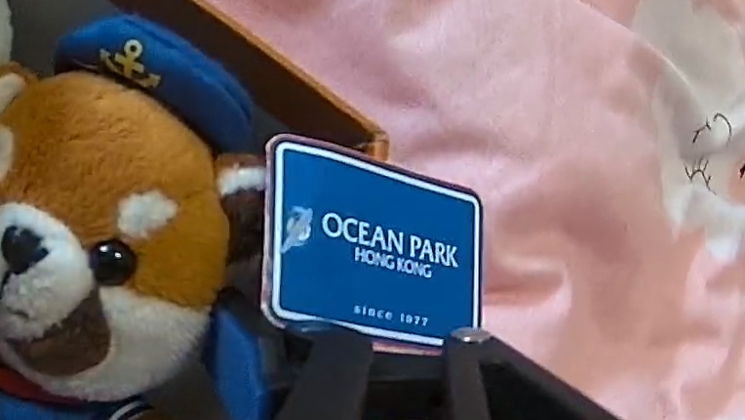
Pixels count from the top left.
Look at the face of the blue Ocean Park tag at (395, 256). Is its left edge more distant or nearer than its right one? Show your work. Normal (right, down, forward): [0.65, -0.27, -0.71]
Result: nearer
